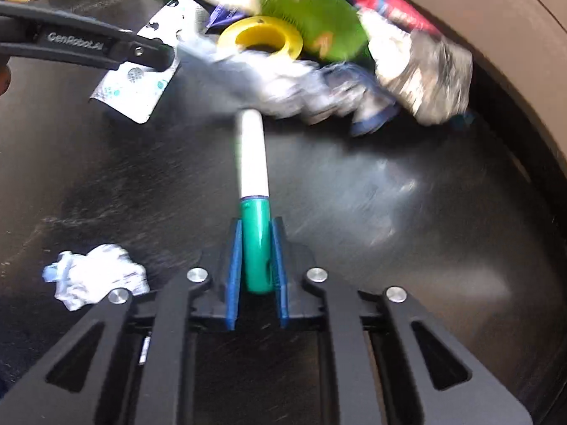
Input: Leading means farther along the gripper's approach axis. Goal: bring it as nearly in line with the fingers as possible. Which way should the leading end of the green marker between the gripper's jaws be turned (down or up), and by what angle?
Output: turn it down by 52 deg
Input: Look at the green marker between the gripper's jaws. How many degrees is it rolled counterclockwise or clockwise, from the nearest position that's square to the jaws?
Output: counterclockwise by 4 deg
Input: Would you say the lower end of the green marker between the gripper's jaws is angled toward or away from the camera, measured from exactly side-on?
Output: toward
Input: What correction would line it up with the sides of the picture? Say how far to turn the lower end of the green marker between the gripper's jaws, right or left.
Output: turn it left by 3 deg
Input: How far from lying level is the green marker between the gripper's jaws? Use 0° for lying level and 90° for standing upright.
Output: 1 deg
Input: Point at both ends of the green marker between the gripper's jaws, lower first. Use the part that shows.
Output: (x=258, y=293) and (x=250, y=109)
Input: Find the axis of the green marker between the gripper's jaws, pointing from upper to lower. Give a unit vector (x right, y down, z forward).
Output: (0.08, 0.97, -0.21)
